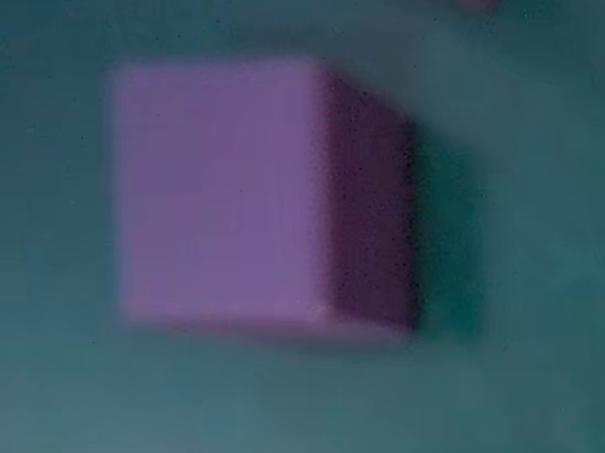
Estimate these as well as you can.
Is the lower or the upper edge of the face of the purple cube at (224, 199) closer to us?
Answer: The lower edge
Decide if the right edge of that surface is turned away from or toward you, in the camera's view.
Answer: Toward me
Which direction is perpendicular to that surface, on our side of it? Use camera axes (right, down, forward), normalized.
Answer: x=-0.67, y=-0.23, z=-0.70
